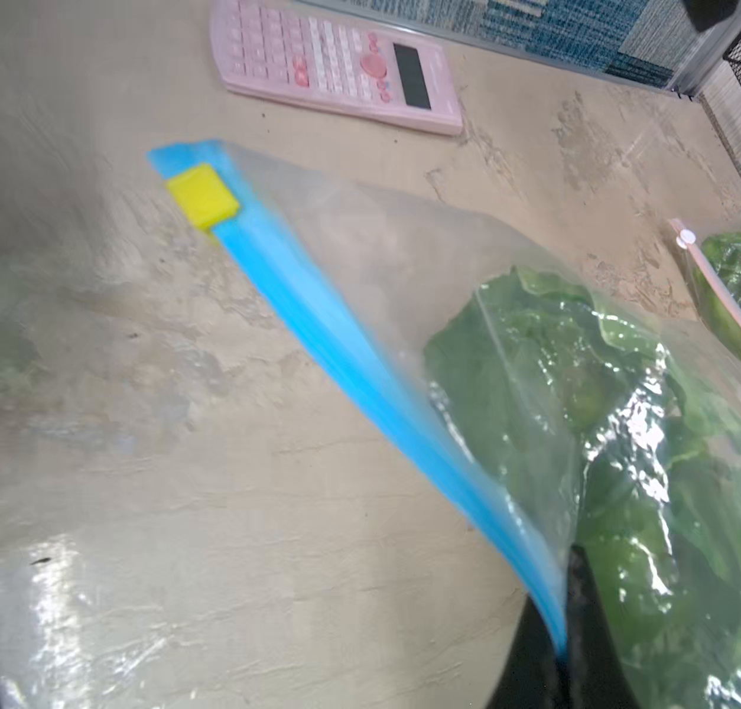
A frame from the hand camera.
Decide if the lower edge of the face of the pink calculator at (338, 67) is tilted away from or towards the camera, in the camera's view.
Towards the camera
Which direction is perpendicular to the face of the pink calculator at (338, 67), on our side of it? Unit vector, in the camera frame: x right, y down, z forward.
x=0.05, y=-0.35, z=-0.93
